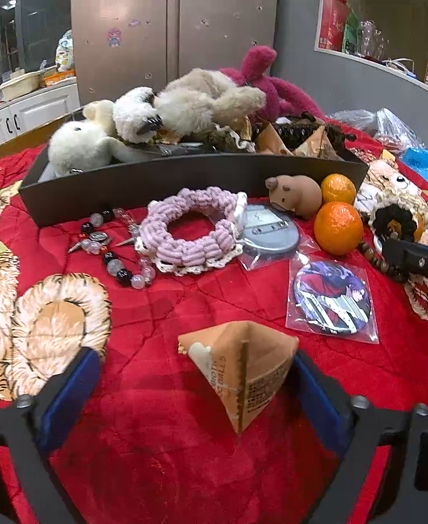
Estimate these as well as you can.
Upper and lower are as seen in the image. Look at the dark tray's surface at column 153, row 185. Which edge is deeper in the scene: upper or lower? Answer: Lower.
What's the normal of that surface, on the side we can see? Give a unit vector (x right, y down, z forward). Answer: x=0.25, y=0.75, z=-0.60
